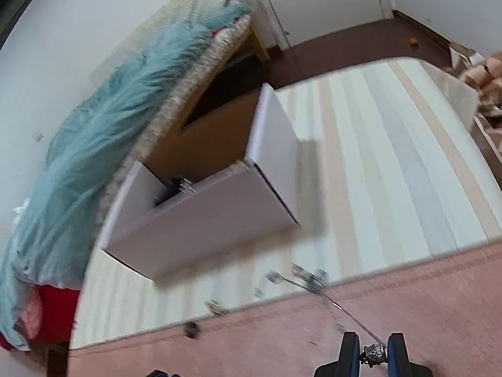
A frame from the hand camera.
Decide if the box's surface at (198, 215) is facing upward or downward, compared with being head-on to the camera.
Down.

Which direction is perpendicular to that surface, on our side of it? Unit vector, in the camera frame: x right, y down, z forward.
(-0.07, 0.70, -0.71)

